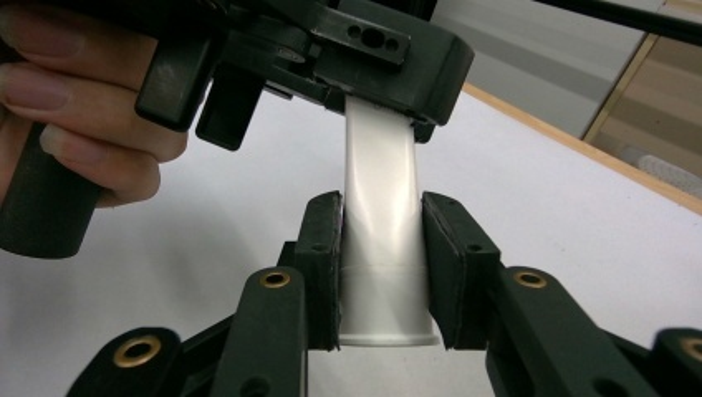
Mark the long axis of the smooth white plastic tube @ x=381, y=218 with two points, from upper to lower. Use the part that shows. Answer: x=381, y=96 and x=382, y=345
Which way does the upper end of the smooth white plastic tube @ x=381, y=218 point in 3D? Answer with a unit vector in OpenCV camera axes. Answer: (0.03, -0.95, 0.31)
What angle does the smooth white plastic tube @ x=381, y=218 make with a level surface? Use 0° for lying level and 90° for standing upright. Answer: 34°.
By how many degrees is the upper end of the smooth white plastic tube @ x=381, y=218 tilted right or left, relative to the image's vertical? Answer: 0°.
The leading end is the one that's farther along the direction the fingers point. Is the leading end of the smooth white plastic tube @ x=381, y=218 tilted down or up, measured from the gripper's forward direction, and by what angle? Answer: Up by 54°.
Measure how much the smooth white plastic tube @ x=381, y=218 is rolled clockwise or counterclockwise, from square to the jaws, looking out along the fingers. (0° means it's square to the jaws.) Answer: Clockwise by 2°.
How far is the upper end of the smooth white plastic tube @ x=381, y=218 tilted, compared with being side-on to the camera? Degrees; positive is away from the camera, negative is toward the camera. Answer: 17
